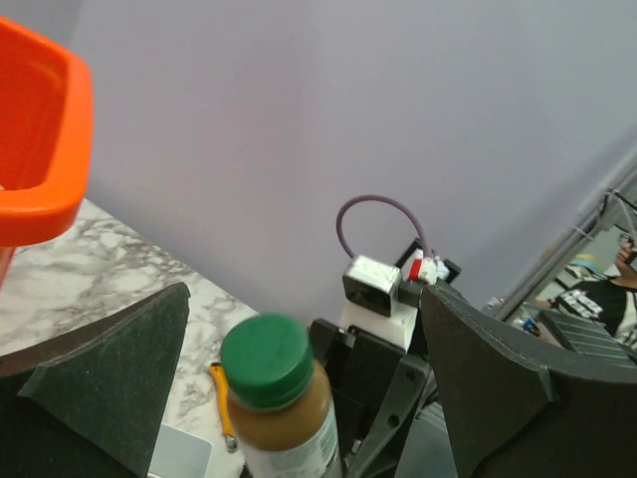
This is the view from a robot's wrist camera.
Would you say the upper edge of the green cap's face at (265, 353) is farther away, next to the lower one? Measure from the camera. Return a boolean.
true
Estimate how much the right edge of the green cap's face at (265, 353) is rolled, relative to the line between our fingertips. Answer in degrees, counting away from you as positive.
-3
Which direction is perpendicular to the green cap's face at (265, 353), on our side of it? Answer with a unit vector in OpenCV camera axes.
(-0.07, -0.76, -0.64)
